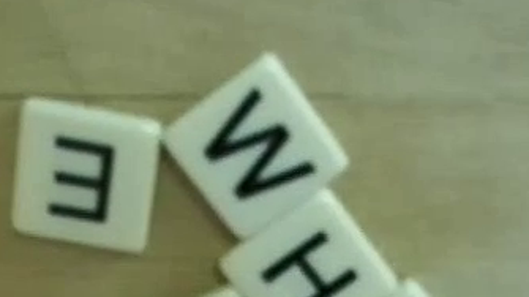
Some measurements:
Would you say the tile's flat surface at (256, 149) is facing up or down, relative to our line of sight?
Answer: Down.
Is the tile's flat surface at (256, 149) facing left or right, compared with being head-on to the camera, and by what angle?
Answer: 1 degree left.
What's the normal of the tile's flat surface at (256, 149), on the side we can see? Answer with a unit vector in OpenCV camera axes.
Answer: [-0.01, 0.25, -0.97]
